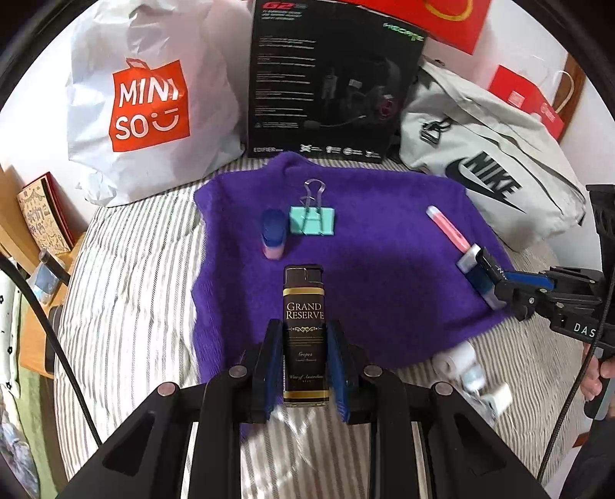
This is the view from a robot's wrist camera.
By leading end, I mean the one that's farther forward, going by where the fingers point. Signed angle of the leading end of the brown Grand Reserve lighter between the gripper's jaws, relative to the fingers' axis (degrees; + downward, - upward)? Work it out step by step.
Ends: upper (302, 264); lower (306, 405)
Axis, lower to upper (right, down, forward): [-0.03, -0.89, 0.46]
Fingers: [-0.02, -0.19, 0.98]
Result: -51

